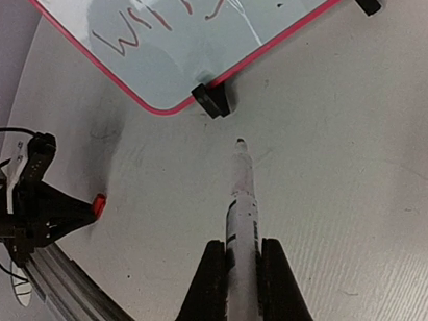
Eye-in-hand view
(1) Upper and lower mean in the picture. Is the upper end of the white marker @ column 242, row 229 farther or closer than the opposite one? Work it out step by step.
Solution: Ends: upper column 243, row 139; lower column 241, row 320
Axis, lower to upper (right, down, forward): x=0.08, y=-0.51, z=0.86
Result: farther
